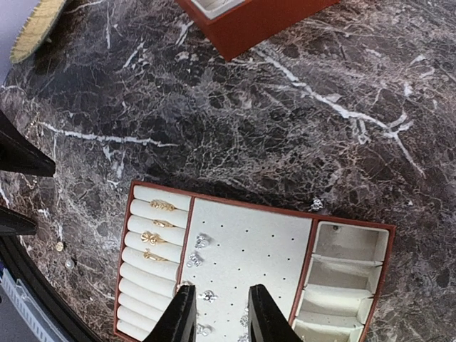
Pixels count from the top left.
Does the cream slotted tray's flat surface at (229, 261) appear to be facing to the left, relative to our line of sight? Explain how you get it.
Normal (right, down, forward): (-0.26, -0.16, -0.95)
Result: yes
